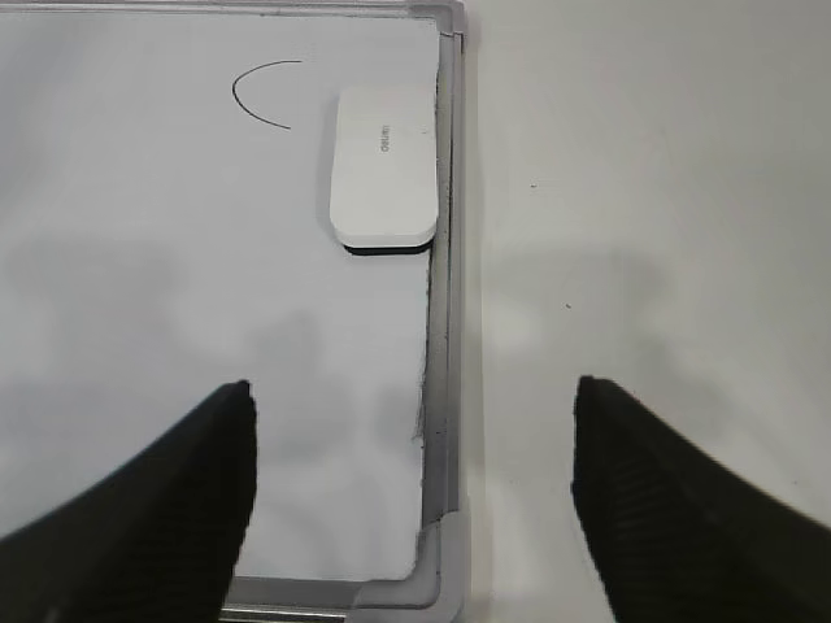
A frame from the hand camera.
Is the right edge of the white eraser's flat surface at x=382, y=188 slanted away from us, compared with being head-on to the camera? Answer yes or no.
no
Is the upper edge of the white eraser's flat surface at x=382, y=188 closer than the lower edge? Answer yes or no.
no
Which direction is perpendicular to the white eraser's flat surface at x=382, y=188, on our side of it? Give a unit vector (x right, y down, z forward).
x=-0.12, y=-0.59, z=-0.80
